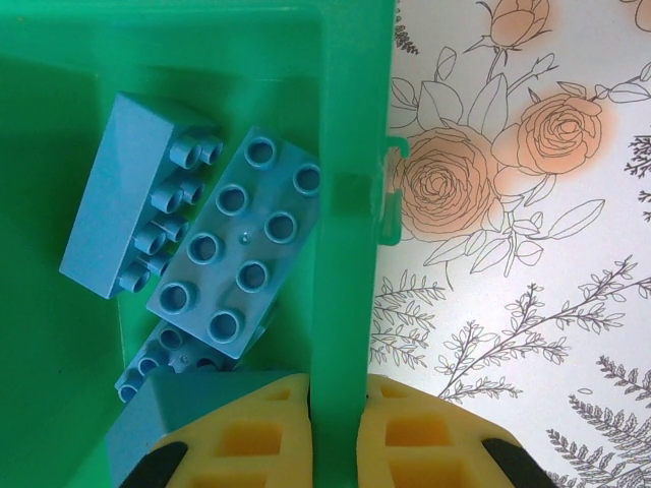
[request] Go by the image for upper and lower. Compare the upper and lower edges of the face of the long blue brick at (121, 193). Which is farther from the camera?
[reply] the lower edge
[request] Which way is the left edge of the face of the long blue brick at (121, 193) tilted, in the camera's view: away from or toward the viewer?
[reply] away
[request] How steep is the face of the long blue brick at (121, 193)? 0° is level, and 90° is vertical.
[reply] 5 degrees
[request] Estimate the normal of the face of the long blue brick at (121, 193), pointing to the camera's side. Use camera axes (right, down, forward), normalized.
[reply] [-0.09, 0.24, -0.97]
